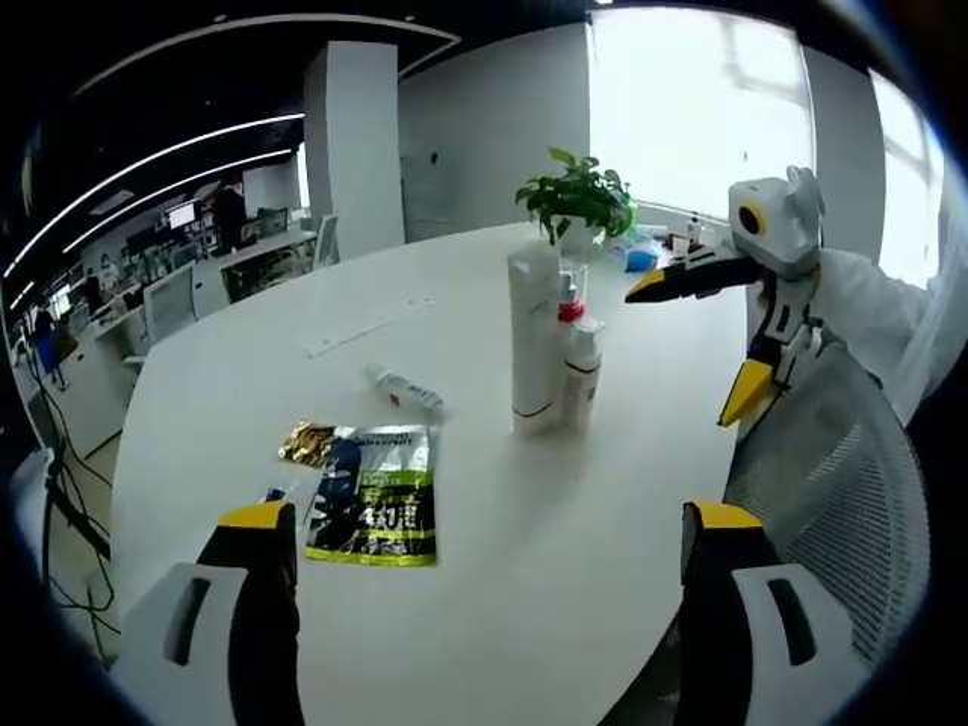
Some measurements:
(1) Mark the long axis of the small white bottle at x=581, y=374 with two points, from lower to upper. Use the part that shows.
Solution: x=575, y=430 and x=585, y=318
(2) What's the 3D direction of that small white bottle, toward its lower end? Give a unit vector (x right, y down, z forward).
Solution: [0.07, 0.88, 0.47]
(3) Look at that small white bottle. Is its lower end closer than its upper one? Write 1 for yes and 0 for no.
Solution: 0
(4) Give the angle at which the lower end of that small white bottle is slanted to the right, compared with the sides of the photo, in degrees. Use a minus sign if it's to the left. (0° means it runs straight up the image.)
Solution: -5
